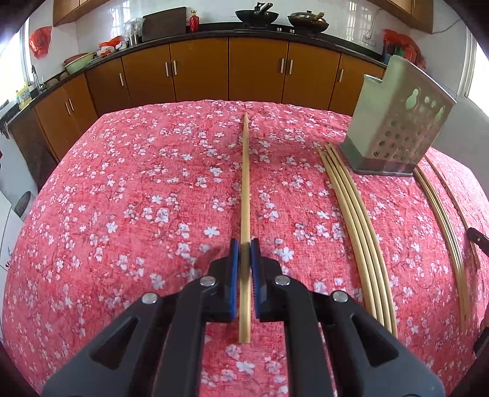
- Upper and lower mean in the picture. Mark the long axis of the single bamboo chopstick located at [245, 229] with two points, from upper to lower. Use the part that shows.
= [245, 113] and [244, 343]
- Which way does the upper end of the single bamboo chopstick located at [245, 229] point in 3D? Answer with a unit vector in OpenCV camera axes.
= [0.01, -0.78, 0.62]
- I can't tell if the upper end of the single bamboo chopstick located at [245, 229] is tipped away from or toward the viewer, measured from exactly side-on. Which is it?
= Away
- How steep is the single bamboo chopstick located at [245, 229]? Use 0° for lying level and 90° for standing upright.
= 0°
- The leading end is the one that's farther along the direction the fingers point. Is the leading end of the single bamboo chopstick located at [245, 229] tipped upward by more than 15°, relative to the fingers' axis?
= Yes
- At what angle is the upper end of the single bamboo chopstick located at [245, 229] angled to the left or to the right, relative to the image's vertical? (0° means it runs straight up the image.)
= 0°
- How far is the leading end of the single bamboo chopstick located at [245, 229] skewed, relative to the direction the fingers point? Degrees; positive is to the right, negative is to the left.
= 1
